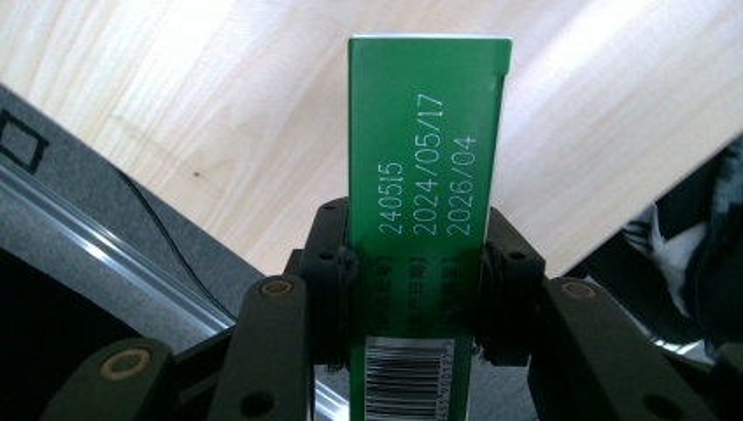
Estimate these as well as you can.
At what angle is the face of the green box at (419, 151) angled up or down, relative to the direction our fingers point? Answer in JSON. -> {"direction": "down", "degrees": 1}
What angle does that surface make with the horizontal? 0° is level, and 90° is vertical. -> 4°
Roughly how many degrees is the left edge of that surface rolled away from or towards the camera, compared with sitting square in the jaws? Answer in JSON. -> {"direction": "away", "degrees": 1}
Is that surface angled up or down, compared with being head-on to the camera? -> down
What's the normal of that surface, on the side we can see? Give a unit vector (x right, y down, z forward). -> (-0.02, 0.32, -0.95)
